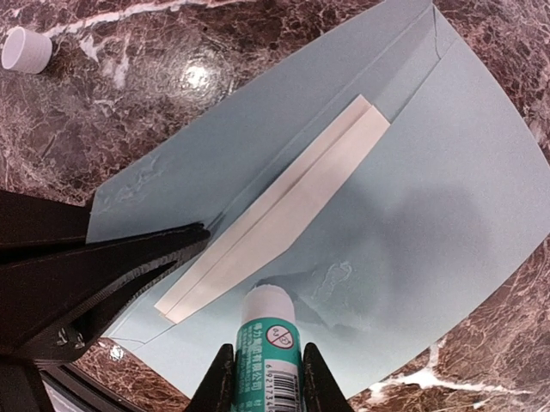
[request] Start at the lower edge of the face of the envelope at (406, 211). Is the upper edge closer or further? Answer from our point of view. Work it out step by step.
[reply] Normal (right, down, forward): x=-0.11, y=0.18, z=-0.98
Result: closer
